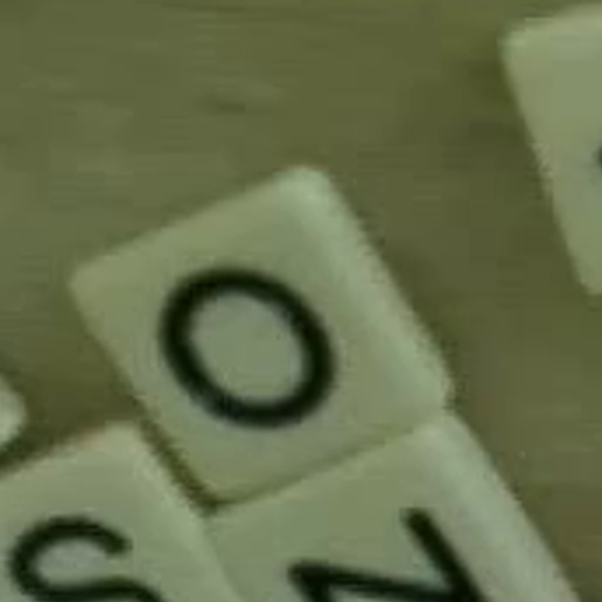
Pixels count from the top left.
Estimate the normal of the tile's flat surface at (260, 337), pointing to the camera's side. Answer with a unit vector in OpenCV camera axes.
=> [-0.31, 0.38, -0.87]
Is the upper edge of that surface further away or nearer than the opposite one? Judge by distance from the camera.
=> Nearer
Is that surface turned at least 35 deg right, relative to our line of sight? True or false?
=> False
